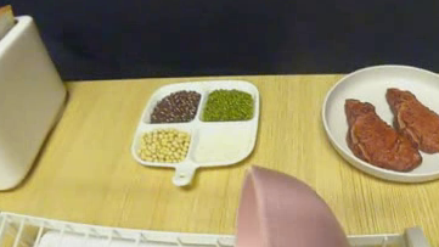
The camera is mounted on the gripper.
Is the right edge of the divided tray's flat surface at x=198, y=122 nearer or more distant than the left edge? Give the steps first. Normal (right, down, forward): [-0.15, -0.69, -0.71]
Result: Nearer.
